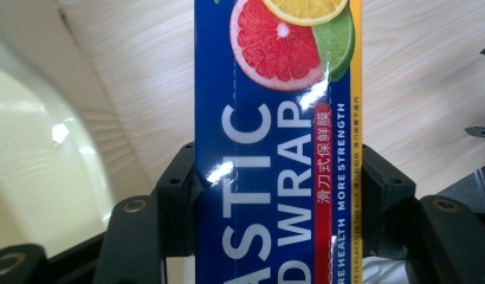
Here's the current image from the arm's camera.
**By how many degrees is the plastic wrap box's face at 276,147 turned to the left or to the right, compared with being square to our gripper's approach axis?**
1° to the right

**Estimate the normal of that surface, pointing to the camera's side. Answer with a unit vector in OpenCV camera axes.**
x=-0.01, y=-0.01, z=-1.00

